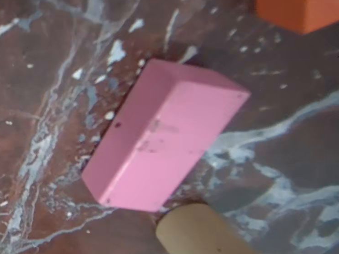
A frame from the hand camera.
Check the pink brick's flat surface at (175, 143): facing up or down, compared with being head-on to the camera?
down

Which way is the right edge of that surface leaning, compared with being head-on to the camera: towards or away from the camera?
away

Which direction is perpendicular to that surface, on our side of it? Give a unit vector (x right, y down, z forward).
[0.56, 0.61, -0.56]

